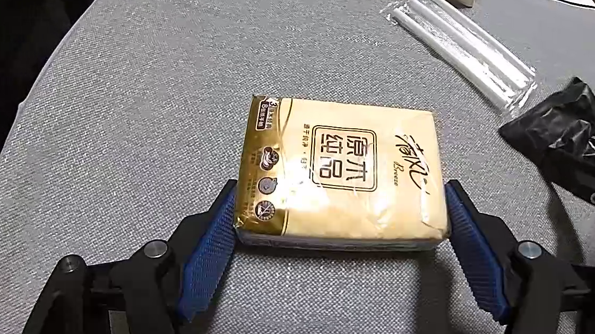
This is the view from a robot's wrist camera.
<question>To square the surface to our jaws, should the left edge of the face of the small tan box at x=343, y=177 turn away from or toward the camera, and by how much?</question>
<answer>Turn it away from the camera by 8 degrees</answer>
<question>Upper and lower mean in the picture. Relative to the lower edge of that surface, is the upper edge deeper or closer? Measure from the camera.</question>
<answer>Deeper</answer>
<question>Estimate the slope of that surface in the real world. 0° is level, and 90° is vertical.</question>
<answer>2 degrees</answer>
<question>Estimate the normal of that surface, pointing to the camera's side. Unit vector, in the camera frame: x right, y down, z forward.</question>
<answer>x=0.03, y=-0.37, z=-0.93</answer>
